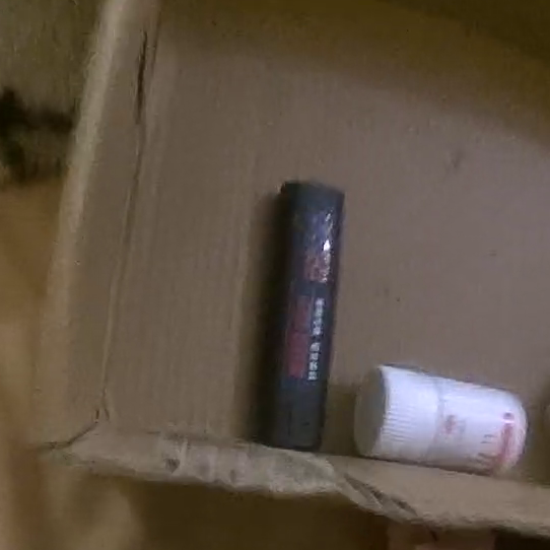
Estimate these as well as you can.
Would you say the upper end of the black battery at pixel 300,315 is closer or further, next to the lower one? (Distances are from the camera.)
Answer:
Further.
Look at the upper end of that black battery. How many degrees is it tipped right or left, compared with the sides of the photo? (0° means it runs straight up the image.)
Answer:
Right by 4 deg.
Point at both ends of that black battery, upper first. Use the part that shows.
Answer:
309,181 and 289,449
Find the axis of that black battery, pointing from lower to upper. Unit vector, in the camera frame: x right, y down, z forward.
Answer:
x=0.08, y=-0.95, z=0.30
